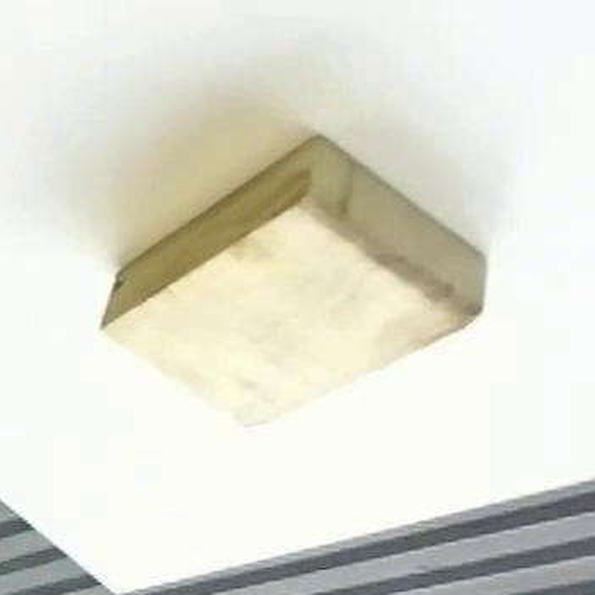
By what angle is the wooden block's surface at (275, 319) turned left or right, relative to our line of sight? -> 7 degrees left
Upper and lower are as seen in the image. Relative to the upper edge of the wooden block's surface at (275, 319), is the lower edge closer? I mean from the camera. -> no
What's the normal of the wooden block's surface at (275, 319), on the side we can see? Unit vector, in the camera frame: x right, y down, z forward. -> [-0.08, 0.69, -0.72]
